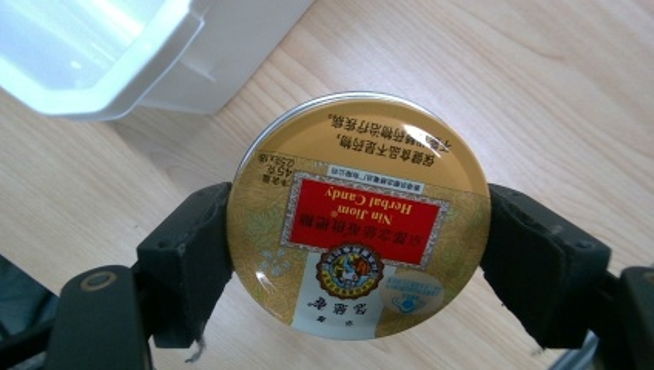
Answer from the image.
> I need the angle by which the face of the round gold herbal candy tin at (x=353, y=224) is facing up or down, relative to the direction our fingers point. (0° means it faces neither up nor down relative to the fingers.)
0°
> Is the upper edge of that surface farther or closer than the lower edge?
closer
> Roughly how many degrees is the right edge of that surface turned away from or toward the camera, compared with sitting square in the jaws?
1° away from the camera
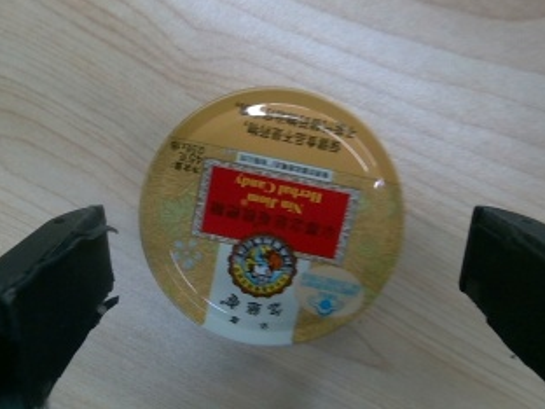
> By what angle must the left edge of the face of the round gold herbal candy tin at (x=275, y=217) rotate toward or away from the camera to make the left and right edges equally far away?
turn it 1° away from the camera
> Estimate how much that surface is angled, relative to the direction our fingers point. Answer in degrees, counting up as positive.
8
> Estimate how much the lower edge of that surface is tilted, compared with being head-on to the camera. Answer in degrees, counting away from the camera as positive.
13
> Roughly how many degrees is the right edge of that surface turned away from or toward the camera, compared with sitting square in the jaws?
2° toward the camera
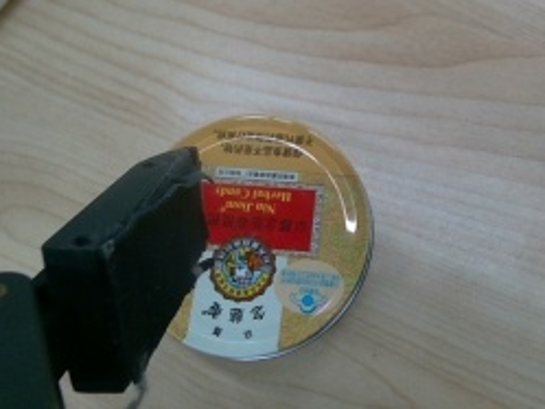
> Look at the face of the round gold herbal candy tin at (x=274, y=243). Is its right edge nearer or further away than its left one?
nearer
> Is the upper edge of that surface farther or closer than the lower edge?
farther
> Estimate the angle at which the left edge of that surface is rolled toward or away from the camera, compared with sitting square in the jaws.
2° away from the camera
